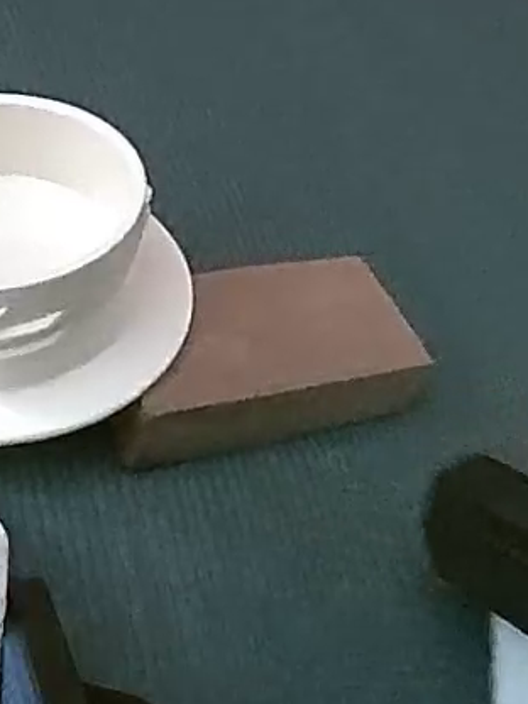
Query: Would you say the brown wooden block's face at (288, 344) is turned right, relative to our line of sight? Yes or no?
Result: Yes
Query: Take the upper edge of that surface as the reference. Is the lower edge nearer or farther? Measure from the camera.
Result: Nearer
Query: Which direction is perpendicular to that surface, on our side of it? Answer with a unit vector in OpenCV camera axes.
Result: x=0.36, y=-0.64, z=-0.68
